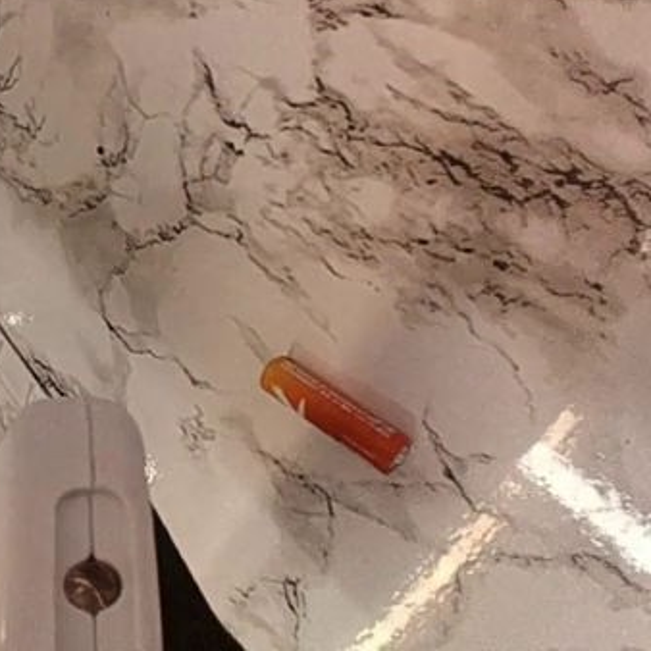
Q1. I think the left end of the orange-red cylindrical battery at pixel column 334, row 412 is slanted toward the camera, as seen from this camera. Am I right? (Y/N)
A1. N

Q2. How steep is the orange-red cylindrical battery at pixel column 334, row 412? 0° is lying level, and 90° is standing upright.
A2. 1°.

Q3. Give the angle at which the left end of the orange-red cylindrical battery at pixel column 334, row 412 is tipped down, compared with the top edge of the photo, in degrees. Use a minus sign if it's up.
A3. -34

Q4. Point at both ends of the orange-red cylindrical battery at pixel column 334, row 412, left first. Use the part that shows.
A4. column 266, row 365 and column 403, row 458

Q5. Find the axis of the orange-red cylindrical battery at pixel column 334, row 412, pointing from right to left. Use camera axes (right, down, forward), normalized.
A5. x=-0.78, y=-0.46, z=0.42

